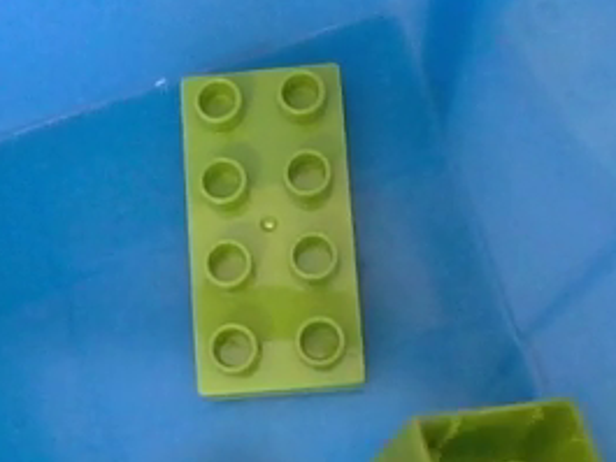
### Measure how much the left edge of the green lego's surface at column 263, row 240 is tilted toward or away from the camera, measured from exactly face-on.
away by 6°

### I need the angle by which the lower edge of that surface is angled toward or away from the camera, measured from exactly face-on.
toward by 14°

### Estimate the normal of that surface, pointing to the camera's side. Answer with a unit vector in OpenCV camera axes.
[-0.06, -0.24, -0.97]

